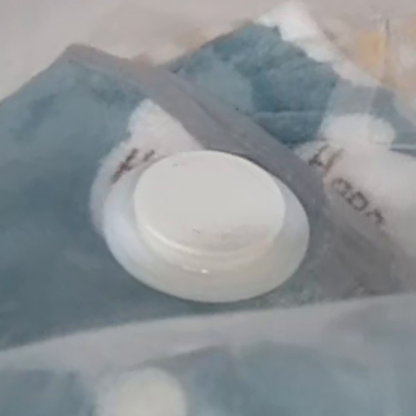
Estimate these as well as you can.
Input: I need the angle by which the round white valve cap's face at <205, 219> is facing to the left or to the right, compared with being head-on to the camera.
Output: 7 degrees to the left
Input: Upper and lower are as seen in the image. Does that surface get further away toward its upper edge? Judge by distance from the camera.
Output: yes
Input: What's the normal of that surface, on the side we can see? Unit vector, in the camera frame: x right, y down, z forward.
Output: [-0.09, -0.65, -0.75]
